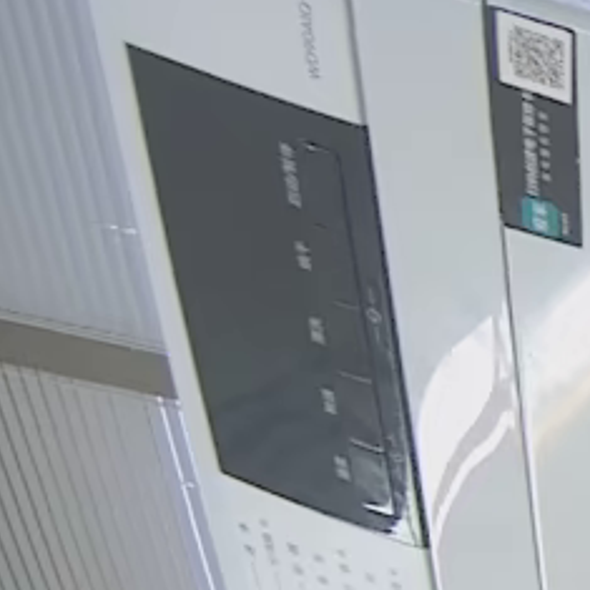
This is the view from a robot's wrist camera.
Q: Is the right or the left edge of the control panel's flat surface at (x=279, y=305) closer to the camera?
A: right
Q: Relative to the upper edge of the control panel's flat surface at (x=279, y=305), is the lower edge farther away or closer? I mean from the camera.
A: farther away
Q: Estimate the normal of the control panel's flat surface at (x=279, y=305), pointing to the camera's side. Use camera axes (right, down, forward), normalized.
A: [-0.67, 0.37, -0.65]
